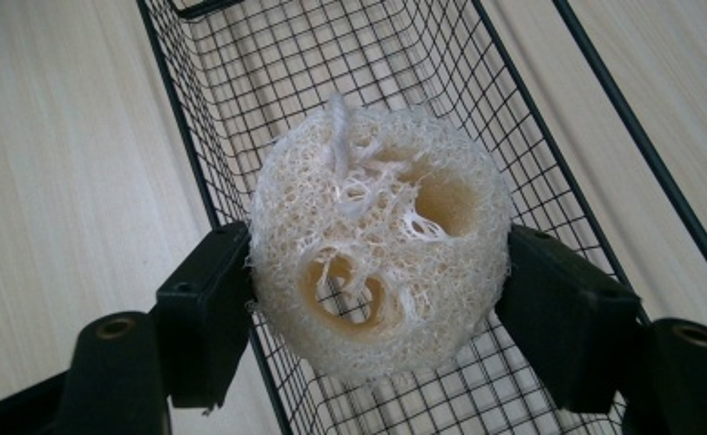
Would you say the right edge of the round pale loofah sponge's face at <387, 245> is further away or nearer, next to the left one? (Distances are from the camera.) Further away.
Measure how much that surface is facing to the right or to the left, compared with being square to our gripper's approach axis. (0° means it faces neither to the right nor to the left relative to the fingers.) 4 degrees right.
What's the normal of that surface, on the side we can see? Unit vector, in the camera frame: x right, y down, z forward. (0.11, -0.05, -0.99)
